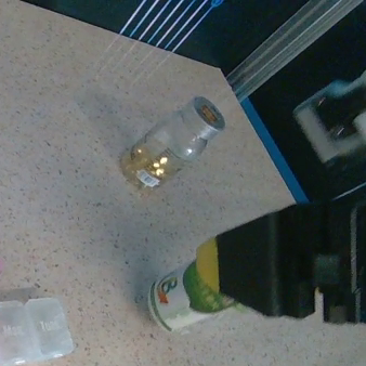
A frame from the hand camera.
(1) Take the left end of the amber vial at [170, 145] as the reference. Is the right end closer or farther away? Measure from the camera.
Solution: Closer.
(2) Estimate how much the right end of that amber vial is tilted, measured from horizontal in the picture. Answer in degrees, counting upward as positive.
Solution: 40
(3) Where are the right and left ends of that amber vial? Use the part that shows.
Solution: [217, 106] and [128, 180]
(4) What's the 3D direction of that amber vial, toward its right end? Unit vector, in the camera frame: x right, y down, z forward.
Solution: (0.74, -0.56, -0.37)
